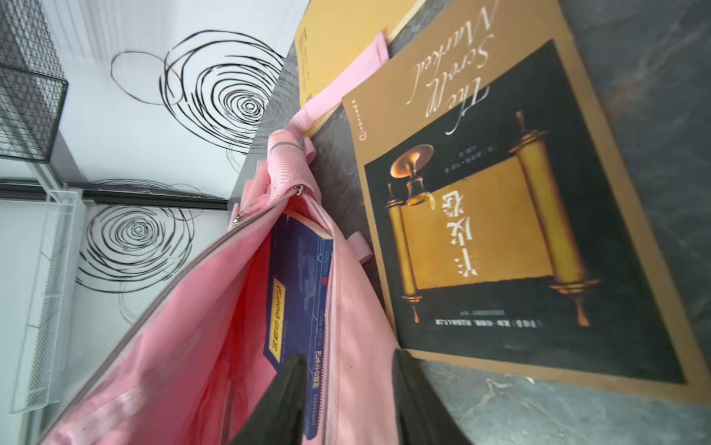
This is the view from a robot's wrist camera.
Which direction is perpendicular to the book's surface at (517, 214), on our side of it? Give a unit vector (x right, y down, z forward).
[-0.78, -0.03, -0.63]
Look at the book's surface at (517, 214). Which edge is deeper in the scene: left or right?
the left edge
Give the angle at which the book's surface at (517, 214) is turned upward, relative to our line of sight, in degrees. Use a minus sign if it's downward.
3
